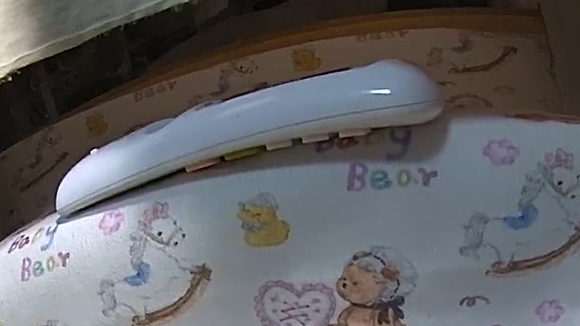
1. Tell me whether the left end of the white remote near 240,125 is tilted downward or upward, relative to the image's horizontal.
Down
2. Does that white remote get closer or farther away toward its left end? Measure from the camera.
Farther away
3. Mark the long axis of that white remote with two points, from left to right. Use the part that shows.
48,196 and 442,96
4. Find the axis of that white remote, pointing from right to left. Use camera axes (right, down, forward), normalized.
[-0.93, 0.16, 0.32]
